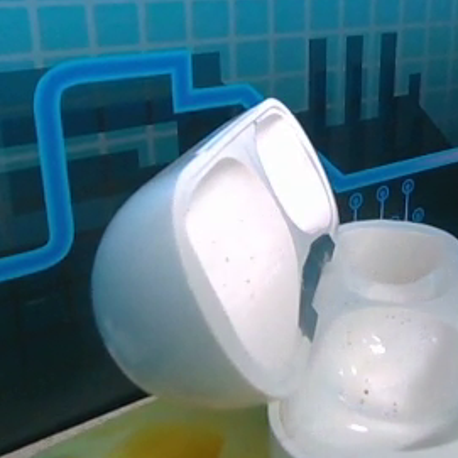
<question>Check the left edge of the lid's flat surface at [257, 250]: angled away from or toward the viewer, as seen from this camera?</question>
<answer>toward the viewer</answer>
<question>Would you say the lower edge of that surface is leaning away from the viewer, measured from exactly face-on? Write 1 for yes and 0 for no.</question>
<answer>0</answer>
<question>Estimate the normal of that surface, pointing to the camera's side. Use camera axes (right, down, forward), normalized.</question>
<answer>(0.84, -0.39, -0.37)</answer>
